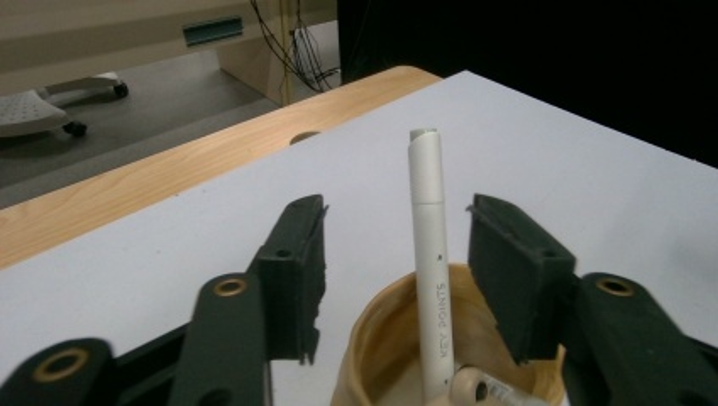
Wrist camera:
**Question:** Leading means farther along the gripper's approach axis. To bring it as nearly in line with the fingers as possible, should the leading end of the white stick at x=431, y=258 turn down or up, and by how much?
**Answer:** Turn it down by 65 deg.

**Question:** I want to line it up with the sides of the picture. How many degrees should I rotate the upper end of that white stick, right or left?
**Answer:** Turn it right by 3 deg.

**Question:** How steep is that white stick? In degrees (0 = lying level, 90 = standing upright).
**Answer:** 41 deg.

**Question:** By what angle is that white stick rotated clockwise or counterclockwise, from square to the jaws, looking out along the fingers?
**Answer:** Counterclockwise by 3 deg.

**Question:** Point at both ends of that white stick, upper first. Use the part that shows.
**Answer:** x=424, y=128 and x=439, y=402

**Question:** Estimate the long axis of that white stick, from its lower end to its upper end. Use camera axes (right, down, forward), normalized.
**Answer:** x=-0.03, y=-0.99, z=0.11

